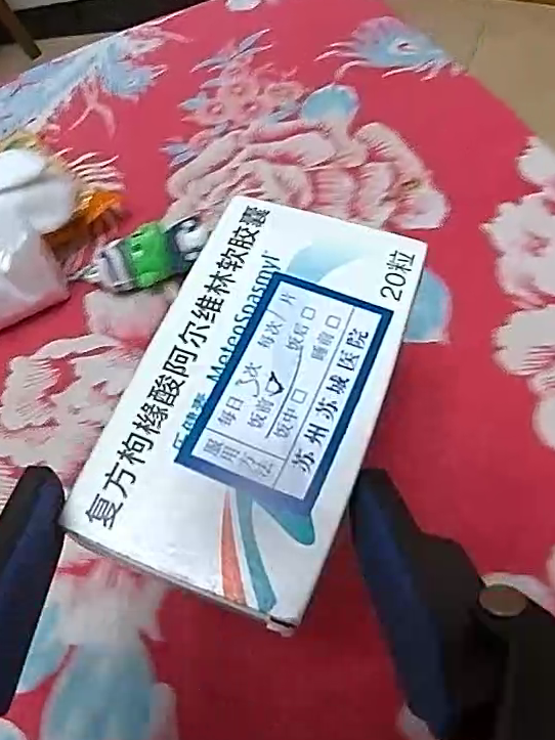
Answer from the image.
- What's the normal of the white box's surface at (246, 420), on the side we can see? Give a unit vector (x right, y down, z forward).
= (-0.03, -0.47, -0.88)
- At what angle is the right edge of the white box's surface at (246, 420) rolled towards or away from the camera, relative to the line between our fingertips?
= towards the camera by 7 deg
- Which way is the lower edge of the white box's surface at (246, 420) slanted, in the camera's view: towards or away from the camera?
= towards the camera
